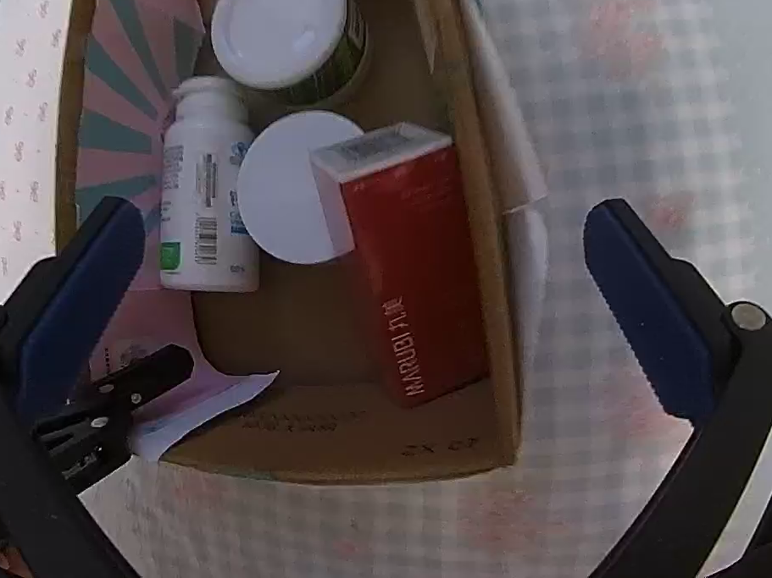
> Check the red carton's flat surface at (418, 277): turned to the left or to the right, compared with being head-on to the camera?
right
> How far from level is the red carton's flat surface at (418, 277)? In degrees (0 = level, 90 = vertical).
33°
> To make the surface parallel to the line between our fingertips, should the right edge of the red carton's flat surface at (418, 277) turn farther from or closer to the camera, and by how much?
turn it 10° closer to the camera
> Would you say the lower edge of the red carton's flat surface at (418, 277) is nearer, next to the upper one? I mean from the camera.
no
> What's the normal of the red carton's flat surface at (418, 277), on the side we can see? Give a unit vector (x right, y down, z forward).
[0.22, 0.45, -0.87]
